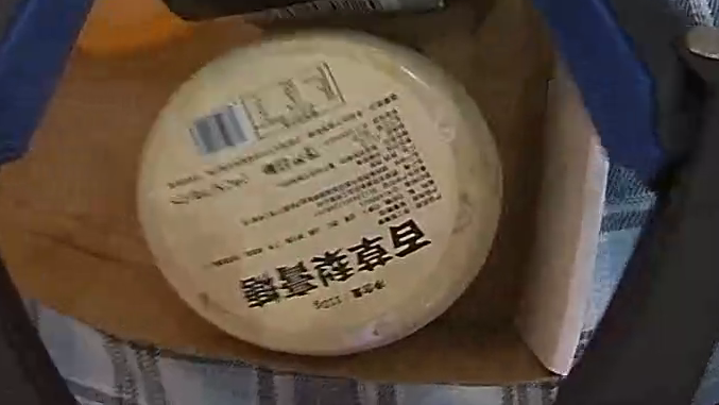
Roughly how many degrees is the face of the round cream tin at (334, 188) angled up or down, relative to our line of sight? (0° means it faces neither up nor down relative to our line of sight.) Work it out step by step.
Normal (right, down, forward): (-0.14, 0.09, -0.99)
Result: down by 4 deg

